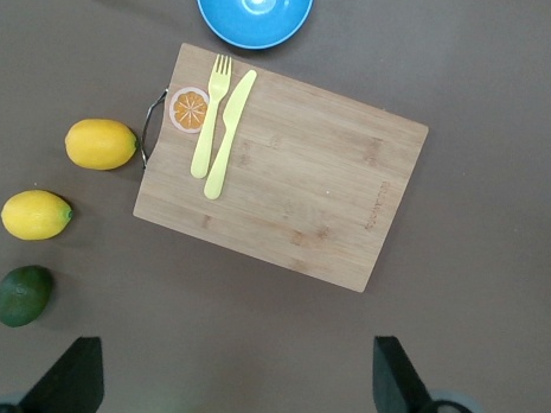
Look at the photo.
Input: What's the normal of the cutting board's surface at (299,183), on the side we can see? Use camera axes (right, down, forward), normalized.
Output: (-0.03, 0.25, -0.97)
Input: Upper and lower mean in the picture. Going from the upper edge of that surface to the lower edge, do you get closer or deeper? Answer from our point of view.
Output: deeper
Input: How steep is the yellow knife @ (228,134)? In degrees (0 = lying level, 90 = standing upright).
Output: 0 deg
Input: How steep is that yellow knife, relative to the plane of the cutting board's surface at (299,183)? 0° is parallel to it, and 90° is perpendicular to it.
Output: 0 deg
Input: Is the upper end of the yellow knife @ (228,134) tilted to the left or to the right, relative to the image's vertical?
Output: to the right
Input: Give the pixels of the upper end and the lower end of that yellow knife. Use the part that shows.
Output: (246,68) and (210,199)
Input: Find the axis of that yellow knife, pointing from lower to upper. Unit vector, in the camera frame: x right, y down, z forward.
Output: (0.28, -0.93, -0.25)
